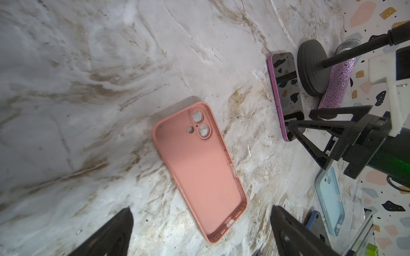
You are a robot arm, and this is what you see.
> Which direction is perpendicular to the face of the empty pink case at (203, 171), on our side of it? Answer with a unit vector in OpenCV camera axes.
[0.51, -0.08, -0.85]
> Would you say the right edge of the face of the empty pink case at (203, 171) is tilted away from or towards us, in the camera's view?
away
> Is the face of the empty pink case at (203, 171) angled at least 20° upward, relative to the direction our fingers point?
yes
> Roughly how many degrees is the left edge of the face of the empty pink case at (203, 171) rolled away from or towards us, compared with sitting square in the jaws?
towards by 29°
